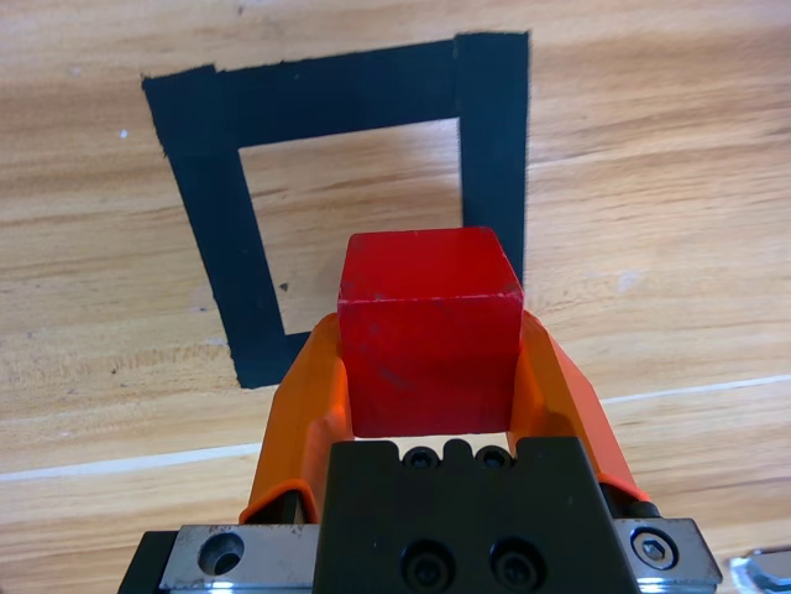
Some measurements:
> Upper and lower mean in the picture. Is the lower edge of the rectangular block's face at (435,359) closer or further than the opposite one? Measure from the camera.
Further
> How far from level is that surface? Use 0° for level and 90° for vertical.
3 deg
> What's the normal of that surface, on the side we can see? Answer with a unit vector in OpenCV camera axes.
(0.01, 0.49, -0.87)
